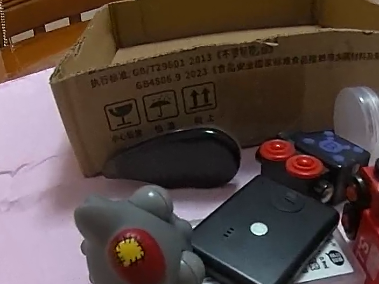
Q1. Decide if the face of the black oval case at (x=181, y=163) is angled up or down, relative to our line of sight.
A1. Down

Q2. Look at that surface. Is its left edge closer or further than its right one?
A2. Further

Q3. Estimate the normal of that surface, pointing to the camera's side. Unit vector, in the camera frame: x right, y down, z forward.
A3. [-0.20, 0.48, -0.86]

